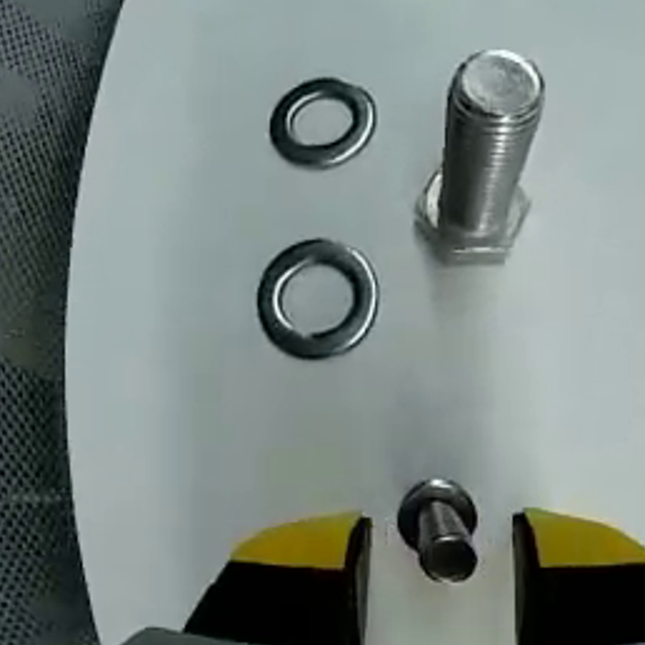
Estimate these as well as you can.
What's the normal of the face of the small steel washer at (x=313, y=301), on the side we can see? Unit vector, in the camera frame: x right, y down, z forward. (-0.18, -0.24, -0.95)
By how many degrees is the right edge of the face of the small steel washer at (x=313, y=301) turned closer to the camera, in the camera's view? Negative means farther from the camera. 12
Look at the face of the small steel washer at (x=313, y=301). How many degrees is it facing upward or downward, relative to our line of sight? 17 degrees upward
